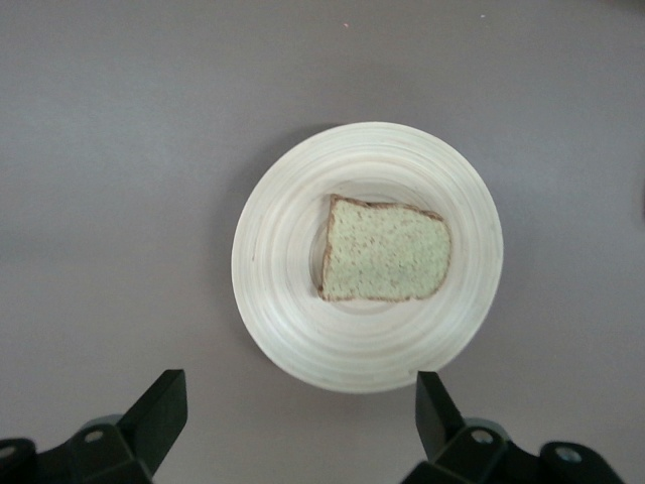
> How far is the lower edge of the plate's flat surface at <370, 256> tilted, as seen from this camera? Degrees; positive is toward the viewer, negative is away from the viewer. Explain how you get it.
Normal (right, down, forward): [0.11, 0.21, -0.97]
Result: -15
